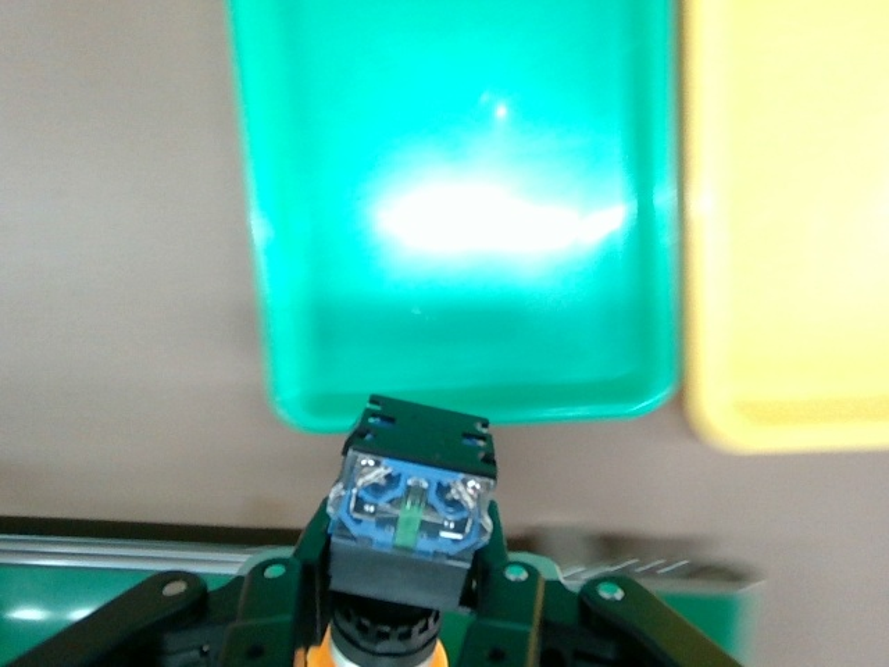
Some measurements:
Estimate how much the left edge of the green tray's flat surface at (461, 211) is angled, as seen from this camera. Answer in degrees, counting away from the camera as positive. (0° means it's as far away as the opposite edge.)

2

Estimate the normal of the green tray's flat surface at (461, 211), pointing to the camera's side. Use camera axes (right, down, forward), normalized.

[-0.07, 0.13, -0.99]

